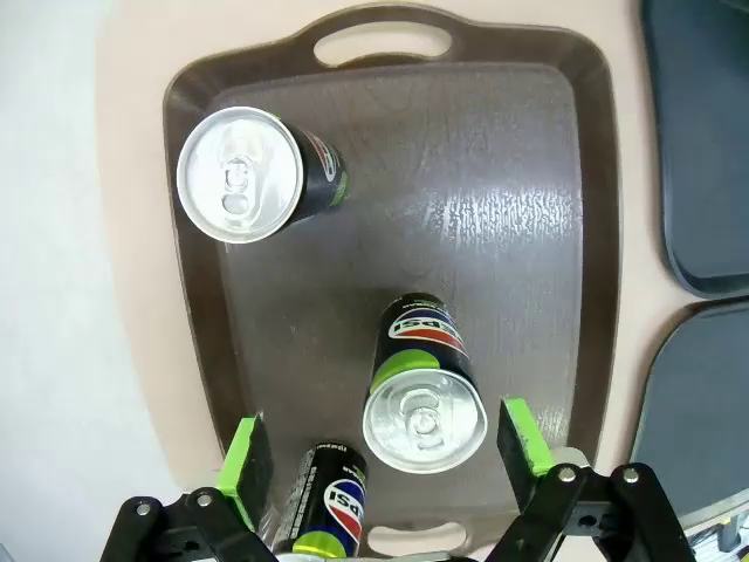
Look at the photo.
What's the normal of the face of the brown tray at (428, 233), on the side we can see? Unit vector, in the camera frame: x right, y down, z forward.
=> [-0.05, 0.23, -0.97]
